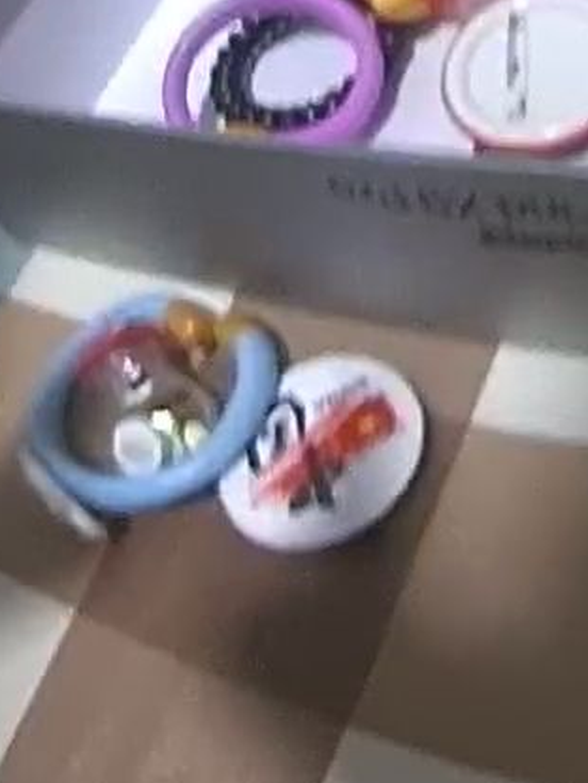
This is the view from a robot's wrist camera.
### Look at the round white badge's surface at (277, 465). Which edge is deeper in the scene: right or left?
The left edge

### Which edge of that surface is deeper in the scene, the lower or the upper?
The upper edge

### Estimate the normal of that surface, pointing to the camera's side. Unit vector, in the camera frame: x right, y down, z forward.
x=-0.44, y=-0.50, z=-0.75

